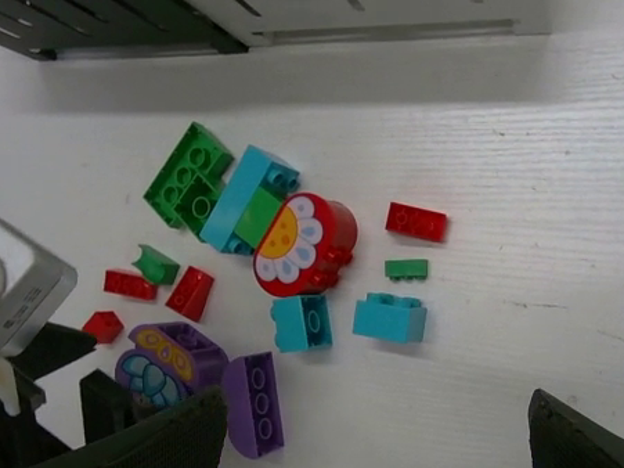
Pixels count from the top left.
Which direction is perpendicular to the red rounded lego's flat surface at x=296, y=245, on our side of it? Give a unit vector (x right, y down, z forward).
x=-0.46, y=-0.09, z=-0.88

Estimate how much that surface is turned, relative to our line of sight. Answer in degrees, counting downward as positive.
-4

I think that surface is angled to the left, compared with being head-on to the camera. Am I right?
yep

